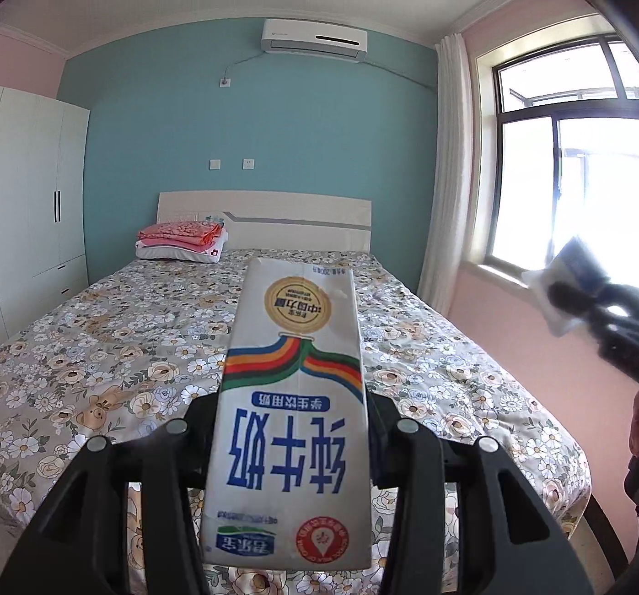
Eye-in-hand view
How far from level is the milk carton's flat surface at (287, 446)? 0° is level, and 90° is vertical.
28 degrees
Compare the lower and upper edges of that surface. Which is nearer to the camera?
The lower edge
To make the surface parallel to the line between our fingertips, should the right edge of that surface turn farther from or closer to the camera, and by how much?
Turn it 6 degrees closer to the camera
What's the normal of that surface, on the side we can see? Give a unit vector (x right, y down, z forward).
x=0.19, y=-0.67, z=-0.72
